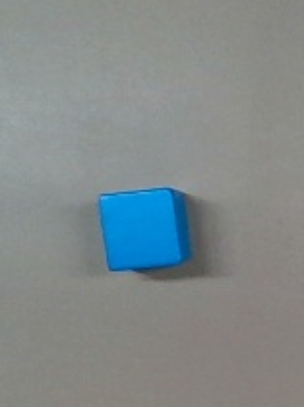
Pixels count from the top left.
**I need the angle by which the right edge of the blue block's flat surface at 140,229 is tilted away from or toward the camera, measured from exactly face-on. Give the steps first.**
Normal (right, down, forward): (-0.16, -0.01, -0.99)
Result: 10° toward.

